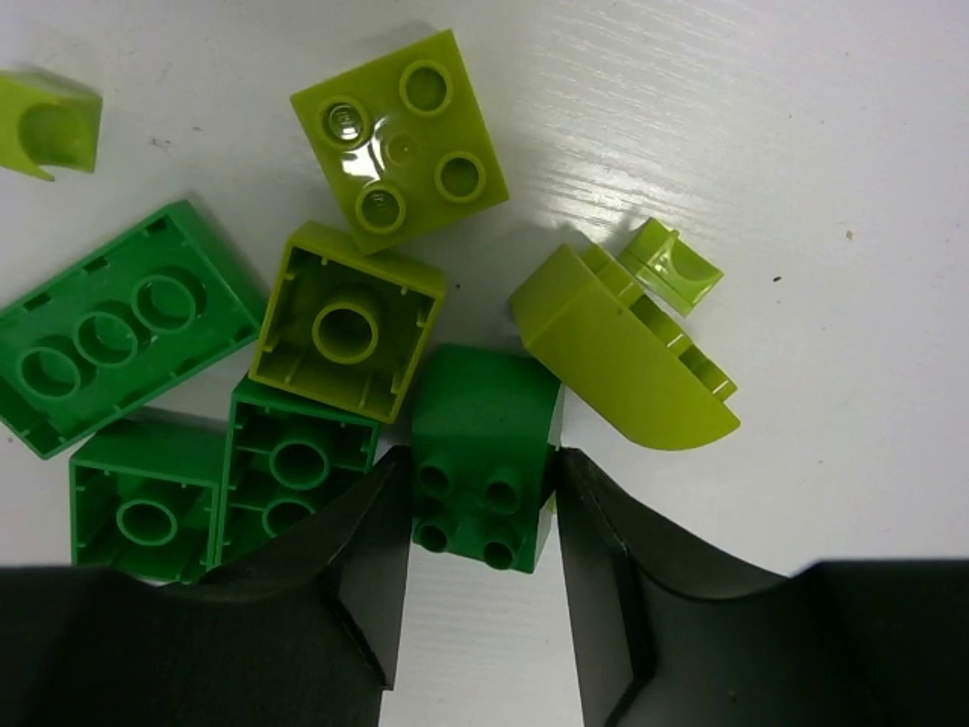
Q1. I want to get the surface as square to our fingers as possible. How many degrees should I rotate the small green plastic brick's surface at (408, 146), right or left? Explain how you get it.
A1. Normal (right, down, forward): x=0.00, y=0.37, z=-0.93
Fingers: x=0.00, y=-0.75, z=0.67
Result: turn it 1 deg left

